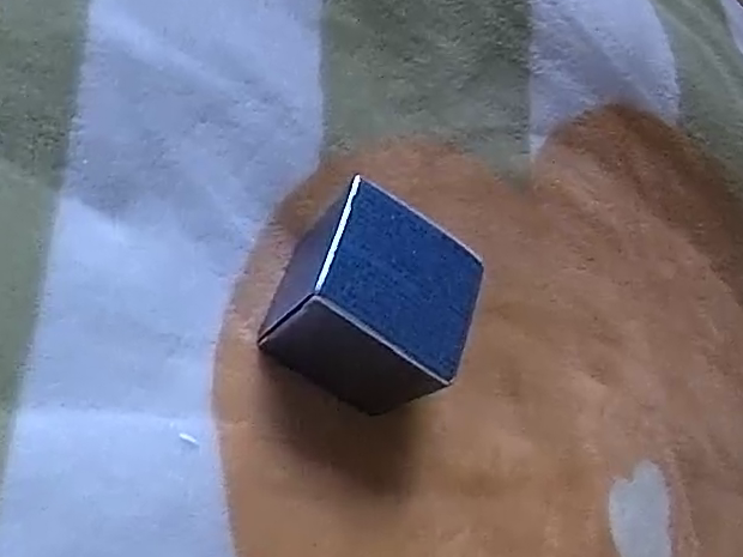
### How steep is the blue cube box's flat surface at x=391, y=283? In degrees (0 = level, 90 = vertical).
9 degrees

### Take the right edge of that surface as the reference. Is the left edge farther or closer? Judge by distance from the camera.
closer

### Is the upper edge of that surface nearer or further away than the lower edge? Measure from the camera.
further away

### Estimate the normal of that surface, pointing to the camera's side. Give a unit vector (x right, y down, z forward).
(0.49, -0.35, -0.80)

